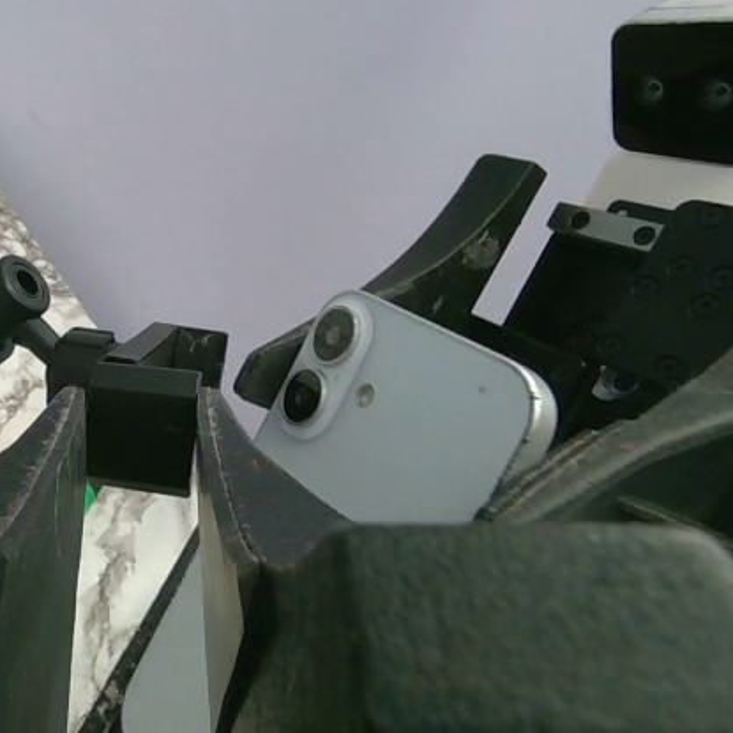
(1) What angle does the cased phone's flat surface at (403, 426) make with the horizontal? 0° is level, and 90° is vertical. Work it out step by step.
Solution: Normal (right, down, forward): [-0.64, -0.24, -0.73]
Up: [0.83, -0.53, -0.18]
Result: 75 degrees.
